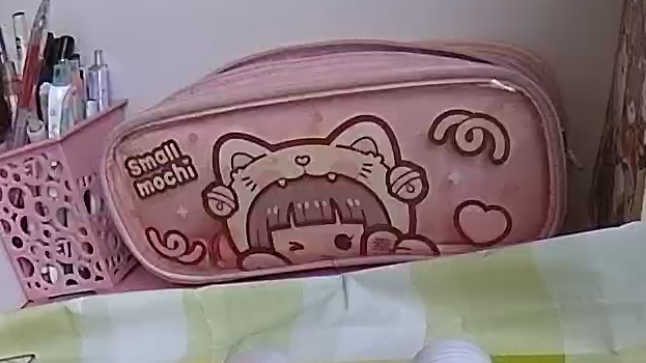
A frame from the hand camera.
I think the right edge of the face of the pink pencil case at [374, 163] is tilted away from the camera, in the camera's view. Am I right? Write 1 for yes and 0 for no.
0
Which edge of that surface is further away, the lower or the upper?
The lower edge.
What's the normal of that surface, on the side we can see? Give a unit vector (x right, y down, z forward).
[-0.19, 0.28, -0.94]
